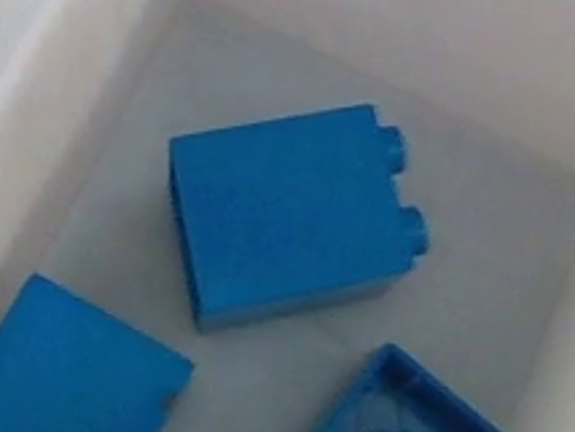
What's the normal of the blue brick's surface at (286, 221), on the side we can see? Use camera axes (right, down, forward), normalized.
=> x=0.10, y=-0.22, z=-0.97
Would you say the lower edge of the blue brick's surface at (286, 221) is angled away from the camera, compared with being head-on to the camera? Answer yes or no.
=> No.
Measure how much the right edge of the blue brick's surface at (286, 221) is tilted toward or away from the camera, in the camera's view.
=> 6° away.
